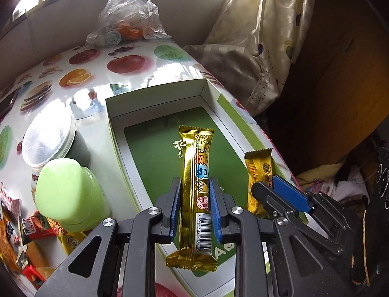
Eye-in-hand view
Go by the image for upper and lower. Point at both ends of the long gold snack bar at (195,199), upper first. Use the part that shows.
(193,126) and (195,271)
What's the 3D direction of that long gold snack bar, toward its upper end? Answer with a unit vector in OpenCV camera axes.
(-0.01, -0.87, 0.49)
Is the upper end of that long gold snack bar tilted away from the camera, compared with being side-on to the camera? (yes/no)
Yes.
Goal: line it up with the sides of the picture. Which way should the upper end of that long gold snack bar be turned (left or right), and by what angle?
Turn it 1 deg right.
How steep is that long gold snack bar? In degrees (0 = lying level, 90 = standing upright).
1 deg.
